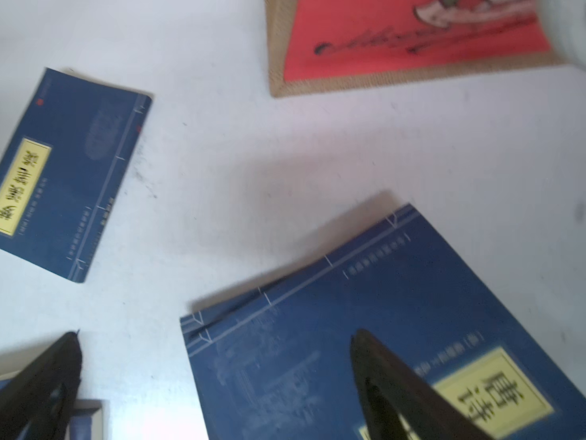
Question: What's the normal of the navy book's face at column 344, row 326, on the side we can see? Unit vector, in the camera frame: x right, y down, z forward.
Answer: (0.03, -0.21, -0.98)

